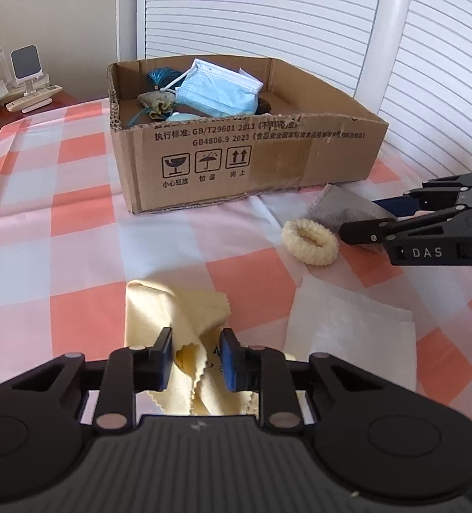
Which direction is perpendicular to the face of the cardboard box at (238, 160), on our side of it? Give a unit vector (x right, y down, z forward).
x=0.37, y=0.75, z=-0.55
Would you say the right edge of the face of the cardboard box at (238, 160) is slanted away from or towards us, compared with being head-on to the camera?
away
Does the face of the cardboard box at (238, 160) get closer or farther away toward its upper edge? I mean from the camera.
closer
